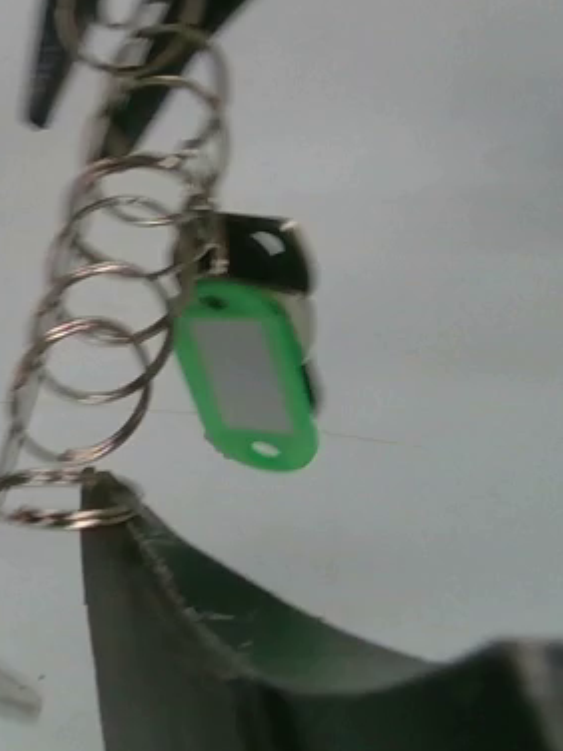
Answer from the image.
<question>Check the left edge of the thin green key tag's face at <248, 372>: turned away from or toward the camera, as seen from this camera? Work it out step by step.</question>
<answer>Normal (right, down, forward): [-0.26, 0.71, -0.65]
Result: away</answer>
